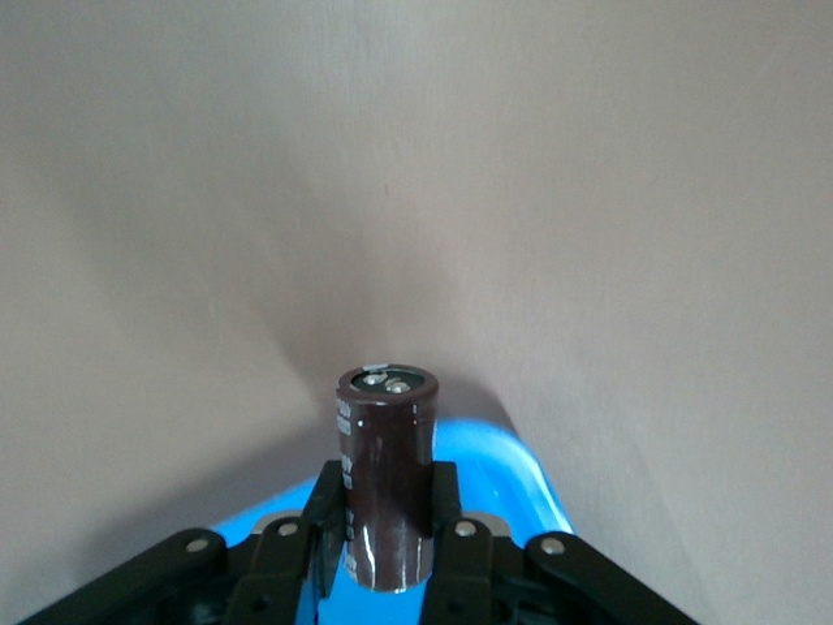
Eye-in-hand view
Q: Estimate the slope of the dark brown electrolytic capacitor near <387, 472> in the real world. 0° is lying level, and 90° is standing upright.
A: 3°.
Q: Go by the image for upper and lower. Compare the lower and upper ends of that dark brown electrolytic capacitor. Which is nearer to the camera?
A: Upper.
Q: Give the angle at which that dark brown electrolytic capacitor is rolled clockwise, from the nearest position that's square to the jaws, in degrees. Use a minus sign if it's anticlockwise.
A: 2
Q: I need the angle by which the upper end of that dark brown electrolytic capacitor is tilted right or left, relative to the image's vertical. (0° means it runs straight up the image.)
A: 0°.
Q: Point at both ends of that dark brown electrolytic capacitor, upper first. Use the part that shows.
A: <388, 365> and <387, 592>
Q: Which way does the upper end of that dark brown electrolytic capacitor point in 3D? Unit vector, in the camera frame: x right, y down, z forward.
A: [0.02, -0.98, -0.20]
